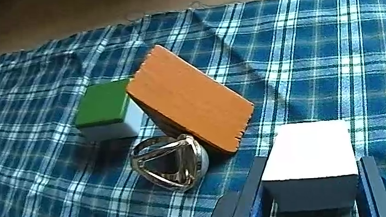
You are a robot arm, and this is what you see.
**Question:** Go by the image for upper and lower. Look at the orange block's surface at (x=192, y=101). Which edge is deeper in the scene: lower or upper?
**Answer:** Upper.

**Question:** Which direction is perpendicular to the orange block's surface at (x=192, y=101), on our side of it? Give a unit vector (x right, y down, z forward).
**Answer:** x=0.25, y=-0.28, z=-0.93

